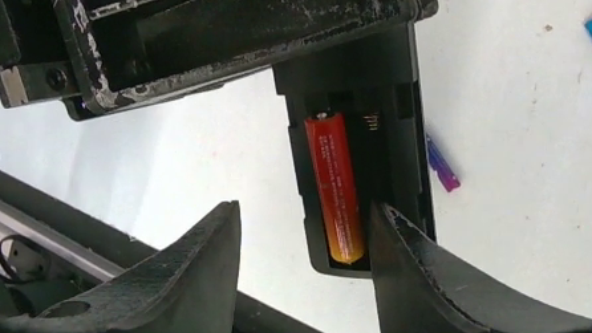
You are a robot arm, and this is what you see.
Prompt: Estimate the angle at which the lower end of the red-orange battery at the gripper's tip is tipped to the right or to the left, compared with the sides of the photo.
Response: 12 deg to the right

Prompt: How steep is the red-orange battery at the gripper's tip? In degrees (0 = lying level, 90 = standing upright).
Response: 20 deg

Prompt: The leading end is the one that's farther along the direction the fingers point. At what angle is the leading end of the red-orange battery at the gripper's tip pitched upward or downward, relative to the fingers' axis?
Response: 54 deg upward

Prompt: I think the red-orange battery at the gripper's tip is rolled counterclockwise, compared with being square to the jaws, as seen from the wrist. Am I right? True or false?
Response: true

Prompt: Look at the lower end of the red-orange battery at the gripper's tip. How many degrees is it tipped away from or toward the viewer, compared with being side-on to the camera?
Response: 19 deg away from the viewer

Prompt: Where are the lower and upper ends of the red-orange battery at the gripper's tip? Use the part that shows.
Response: (x=351, y=263) and (x=319, y=114)

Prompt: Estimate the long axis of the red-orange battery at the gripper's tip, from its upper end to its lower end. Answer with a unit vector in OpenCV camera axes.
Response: (0.22, 0.94, 0.26)

